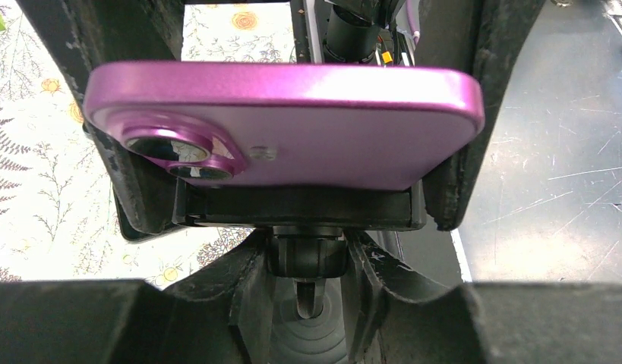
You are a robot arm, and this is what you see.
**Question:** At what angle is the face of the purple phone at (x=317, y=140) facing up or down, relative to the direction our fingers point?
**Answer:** 25° down

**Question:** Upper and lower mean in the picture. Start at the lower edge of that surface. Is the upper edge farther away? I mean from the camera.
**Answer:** no

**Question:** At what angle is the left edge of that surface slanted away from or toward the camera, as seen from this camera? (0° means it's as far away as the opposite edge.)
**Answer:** 2° away

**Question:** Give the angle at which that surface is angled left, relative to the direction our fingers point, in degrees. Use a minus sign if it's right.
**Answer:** 1

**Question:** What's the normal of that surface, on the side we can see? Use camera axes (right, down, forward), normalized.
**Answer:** x=-0.02, y=0.96, z=-0.27

